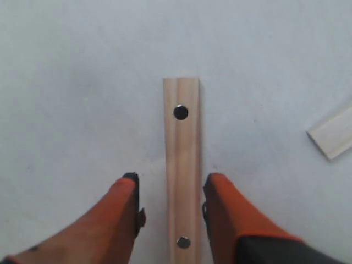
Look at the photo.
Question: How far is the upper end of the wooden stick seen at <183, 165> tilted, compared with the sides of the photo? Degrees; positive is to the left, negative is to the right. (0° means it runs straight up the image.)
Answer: 2

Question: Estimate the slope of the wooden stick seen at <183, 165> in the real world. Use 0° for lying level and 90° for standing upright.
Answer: 2°

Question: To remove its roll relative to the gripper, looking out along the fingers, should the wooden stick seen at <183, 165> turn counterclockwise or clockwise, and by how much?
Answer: turn it clockwise by 3°

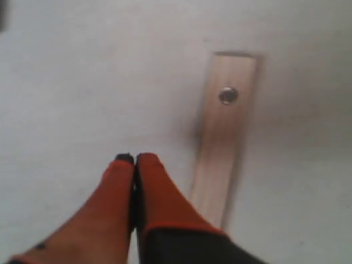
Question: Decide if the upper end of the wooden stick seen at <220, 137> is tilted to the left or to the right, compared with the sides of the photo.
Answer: to the right

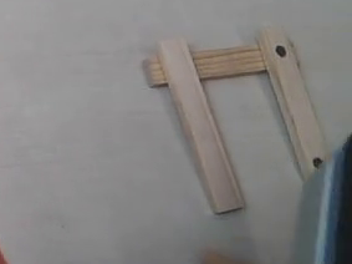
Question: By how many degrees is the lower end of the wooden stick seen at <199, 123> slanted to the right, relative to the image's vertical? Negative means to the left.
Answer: 19

